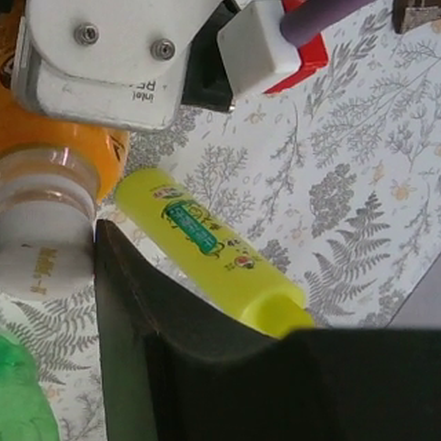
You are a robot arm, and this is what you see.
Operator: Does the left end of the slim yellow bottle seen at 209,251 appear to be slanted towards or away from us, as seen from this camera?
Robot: Away.
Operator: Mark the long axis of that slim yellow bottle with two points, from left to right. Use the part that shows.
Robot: 127,175 and 302,336
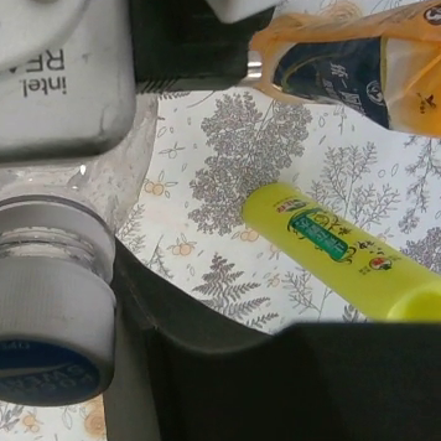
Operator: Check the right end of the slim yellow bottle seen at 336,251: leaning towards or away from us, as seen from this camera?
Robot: Towards.
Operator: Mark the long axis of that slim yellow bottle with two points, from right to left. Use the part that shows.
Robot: 437,323 and 253,192
